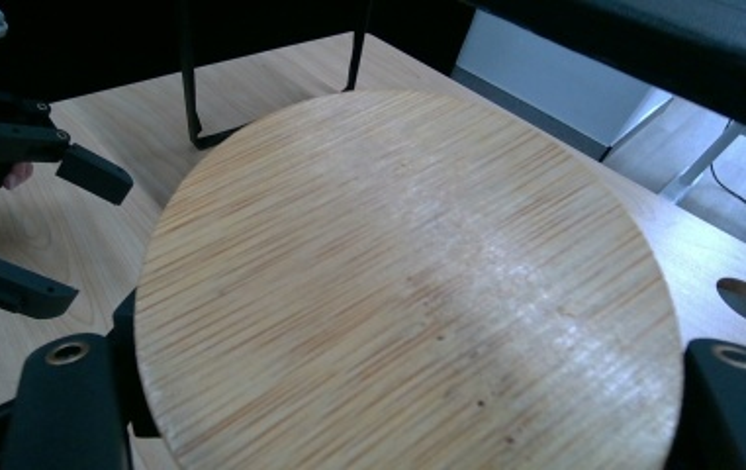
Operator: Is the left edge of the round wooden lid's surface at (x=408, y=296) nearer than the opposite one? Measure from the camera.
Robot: yes
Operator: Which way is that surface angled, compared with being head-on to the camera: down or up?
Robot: up
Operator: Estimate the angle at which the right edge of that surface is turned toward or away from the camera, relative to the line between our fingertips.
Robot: 0 deg
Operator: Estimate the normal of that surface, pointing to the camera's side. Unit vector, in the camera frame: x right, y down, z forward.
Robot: [0.10, -0.51, -0.85]
